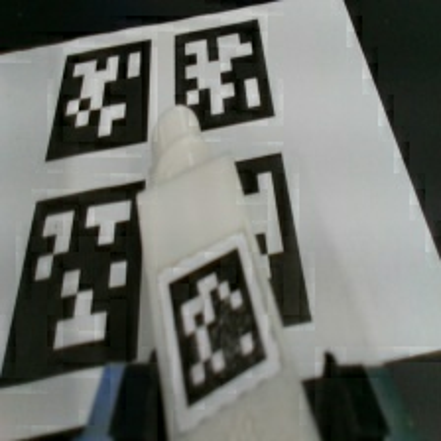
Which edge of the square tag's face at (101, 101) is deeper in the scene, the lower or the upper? upper
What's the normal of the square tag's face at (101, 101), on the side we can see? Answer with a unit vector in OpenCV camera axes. (-0.07, -0.64, -0.77)
